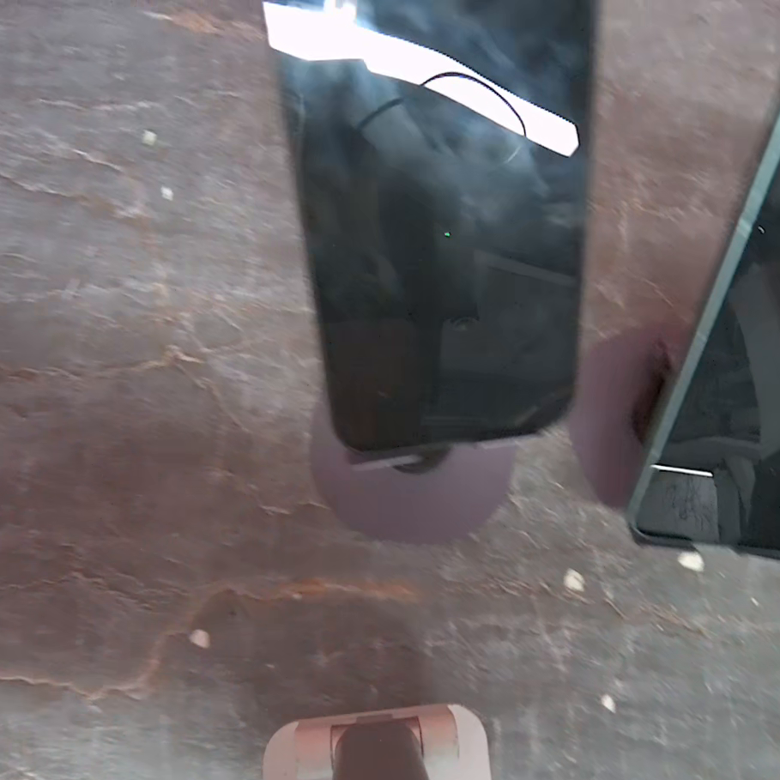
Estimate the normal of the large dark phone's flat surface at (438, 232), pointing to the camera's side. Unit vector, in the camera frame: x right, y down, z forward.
(0.07, 0.32, -0.94)
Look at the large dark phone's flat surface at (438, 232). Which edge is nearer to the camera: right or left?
left
